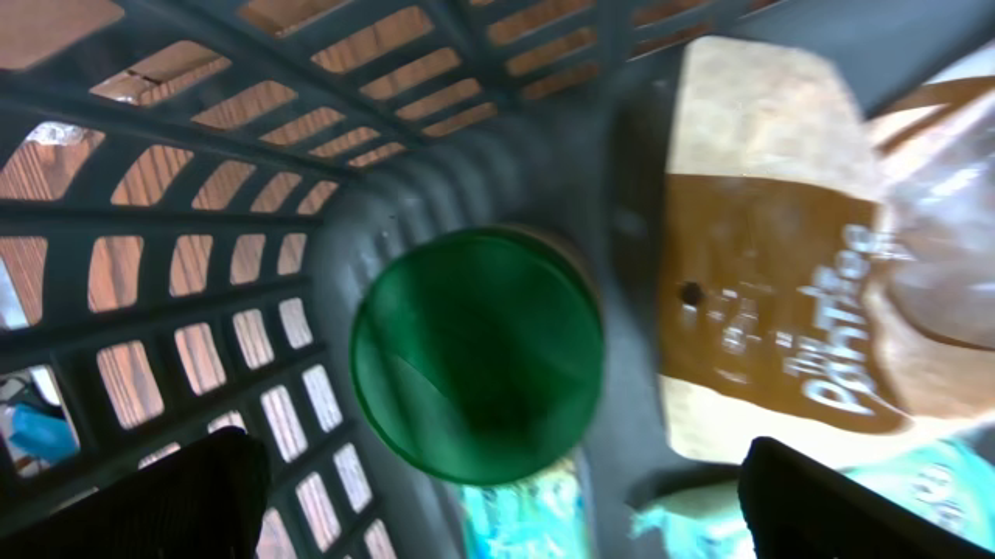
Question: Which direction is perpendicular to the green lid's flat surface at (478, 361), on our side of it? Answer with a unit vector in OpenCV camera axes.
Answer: x=-0.14, y=0.12, z=-0.98

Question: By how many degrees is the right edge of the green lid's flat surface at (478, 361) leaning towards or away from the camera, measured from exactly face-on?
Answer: Towards by 11°

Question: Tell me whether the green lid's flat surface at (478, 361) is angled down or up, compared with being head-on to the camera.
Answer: Down

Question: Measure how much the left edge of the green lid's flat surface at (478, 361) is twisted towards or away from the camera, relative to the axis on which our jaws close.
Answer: Away by 8°

